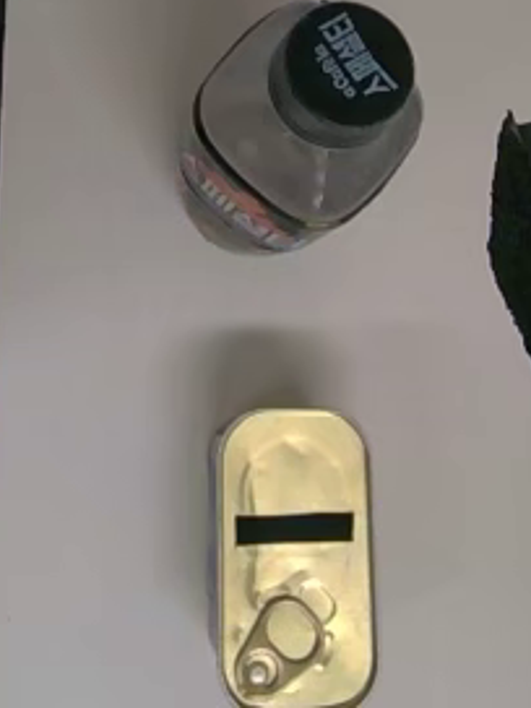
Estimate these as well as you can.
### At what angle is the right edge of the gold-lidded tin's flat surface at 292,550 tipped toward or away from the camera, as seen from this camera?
Away by 10 deg

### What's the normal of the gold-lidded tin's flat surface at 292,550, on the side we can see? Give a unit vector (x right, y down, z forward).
[0.15, -0.04, -0.99]

